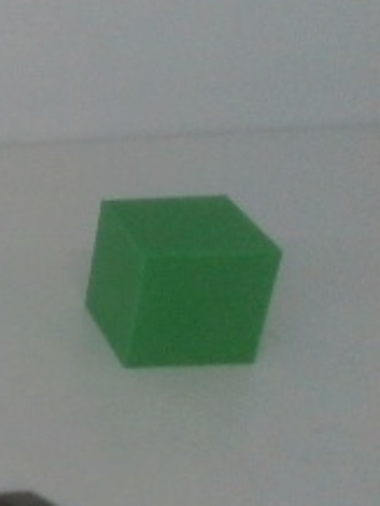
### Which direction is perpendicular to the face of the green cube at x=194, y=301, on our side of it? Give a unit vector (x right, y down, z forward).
x=0.32, y=0.45, z=-0.84

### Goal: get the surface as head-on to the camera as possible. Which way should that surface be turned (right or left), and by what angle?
turn it left by 22°

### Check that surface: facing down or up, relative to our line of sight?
down

